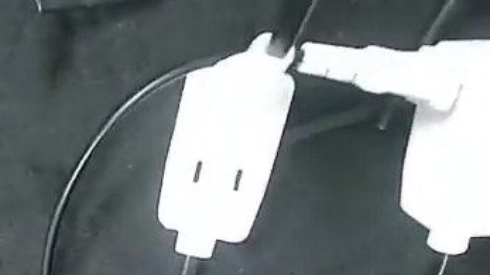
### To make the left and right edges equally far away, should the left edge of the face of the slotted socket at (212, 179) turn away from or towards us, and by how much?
turn it away from us by 2°

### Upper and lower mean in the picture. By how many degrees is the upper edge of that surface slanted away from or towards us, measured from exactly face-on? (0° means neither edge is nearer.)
towards us by 15°

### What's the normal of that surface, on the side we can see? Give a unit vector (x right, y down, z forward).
(0.07, 0.21, -0.98)

